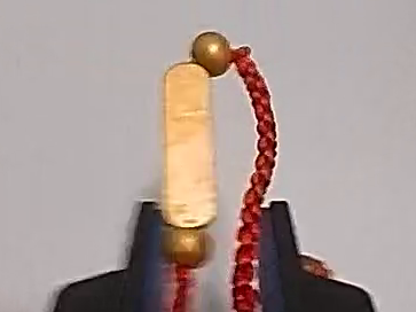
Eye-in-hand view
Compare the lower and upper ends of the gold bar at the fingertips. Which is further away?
Upper.
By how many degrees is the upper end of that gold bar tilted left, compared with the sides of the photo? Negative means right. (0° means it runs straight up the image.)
1
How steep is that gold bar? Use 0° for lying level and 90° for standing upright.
6 degrees.
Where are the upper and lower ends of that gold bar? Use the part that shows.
[186, 61] and [189, 229]
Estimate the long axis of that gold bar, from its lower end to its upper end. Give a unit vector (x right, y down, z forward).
(-0.03, -0.95, 0.32)
